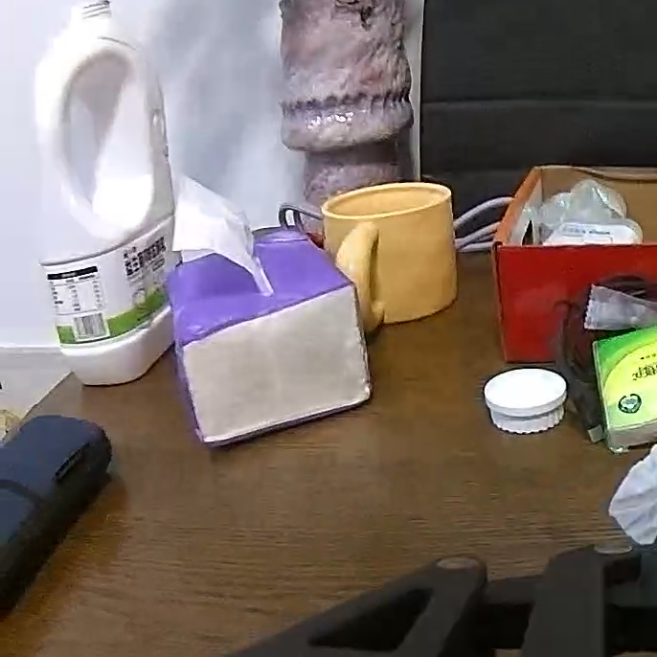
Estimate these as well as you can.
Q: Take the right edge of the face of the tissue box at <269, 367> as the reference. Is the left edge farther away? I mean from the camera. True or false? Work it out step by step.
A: Normal (right, down, forward): (0.25, 0.31, -0.92)
Result: false
